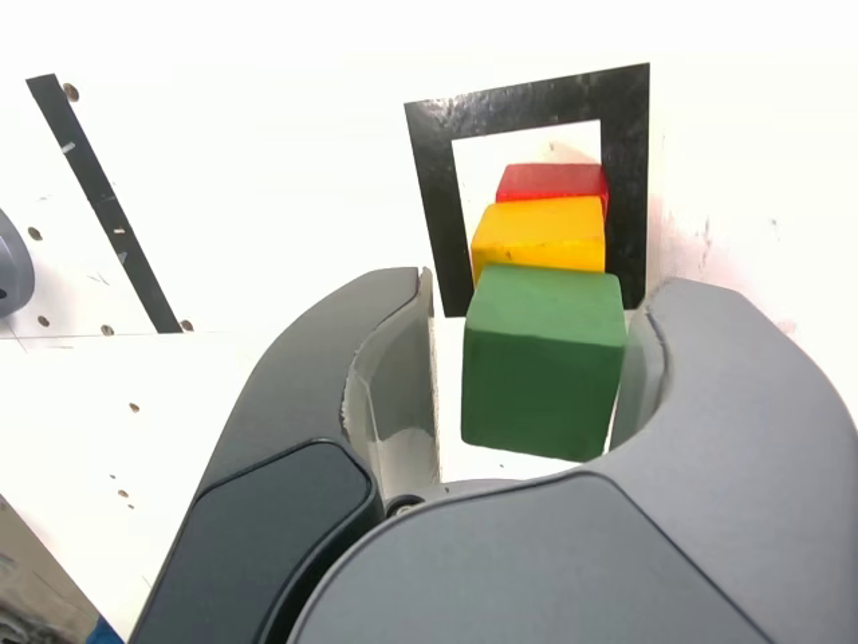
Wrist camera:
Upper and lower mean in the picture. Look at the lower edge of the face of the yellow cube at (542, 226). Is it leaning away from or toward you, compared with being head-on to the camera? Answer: Toward me.
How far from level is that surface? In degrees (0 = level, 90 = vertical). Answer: 89°.
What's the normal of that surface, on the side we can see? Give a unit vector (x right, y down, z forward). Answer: (-0.14, -0.85, -0.51)
